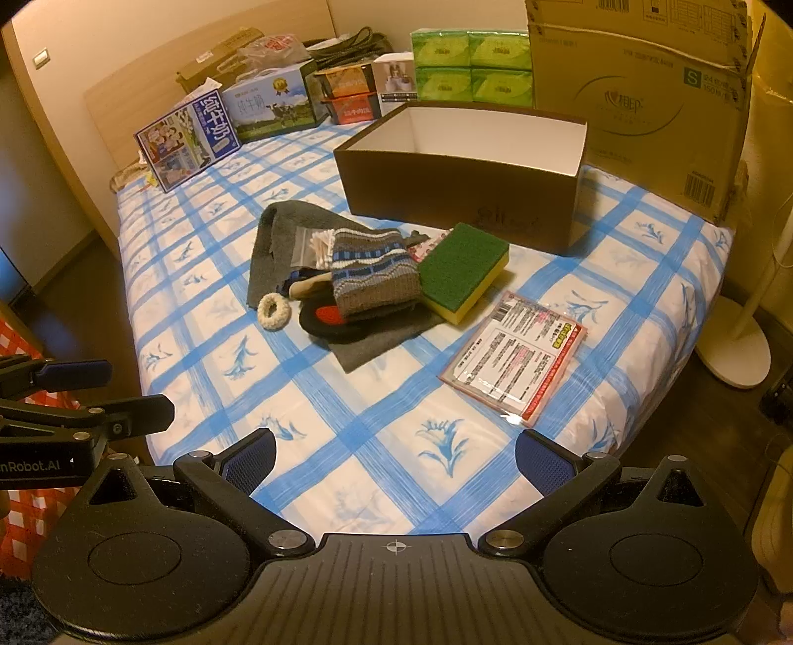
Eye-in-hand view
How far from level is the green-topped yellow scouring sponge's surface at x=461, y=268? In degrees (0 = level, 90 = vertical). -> 8°
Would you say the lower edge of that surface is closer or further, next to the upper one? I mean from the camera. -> Closer
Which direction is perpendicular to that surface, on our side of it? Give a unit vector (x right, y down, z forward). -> [-0.18, -0.53, -0.83]
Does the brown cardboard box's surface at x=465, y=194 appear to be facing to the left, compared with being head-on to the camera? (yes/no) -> Yes
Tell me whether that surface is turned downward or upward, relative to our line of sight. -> Down
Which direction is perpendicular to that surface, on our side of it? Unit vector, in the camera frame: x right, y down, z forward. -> [-0.47, 0.72, -0.52]
